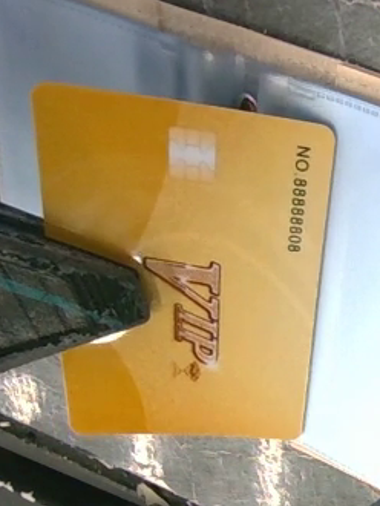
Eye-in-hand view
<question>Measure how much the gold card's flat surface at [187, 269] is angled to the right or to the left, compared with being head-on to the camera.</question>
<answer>to the left by 14°</answer>
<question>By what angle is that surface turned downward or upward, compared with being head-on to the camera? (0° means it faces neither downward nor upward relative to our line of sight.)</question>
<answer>downward by 26°</answer>
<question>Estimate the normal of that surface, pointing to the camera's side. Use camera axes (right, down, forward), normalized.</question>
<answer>(-0.22, 0.41, -0.88)</answer>
